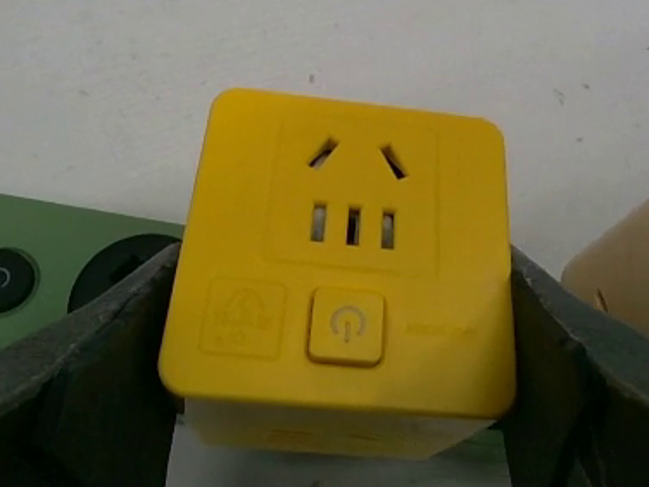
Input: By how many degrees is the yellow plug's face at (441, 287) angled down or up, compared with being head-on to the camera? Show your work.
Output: Normal (right, down, forward): [0.10, -0.32, -0.94]
Result: 16° up
